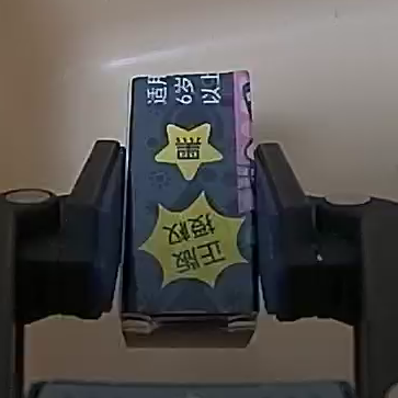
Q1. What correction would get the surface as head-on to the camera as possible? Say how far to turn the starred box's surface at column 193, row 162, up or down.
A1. Turn it down by 41 degrees

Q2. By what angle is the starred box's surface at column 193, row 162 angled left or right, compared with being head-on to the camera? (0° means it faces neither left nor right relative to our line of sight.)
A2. Left by 1 degree

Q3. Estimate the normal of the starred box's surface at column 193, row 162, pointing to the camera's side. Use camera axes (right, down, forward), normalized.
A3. x=-0.01, y=-0.62, z=-0.78

